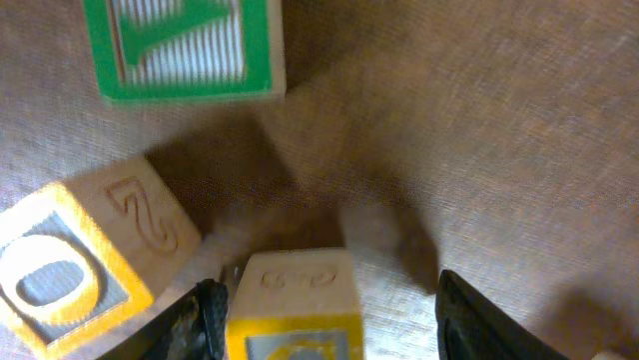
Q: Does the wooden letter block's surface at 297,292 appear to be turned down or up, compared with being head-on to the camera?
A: up
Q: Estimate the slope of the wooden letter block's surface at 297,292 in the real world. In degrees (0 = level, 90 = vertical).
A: 88 degrees
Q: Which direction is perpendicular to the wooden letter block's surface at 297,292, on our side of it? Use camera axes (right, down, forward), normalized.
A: (-0.06, -0.97, -0.25)
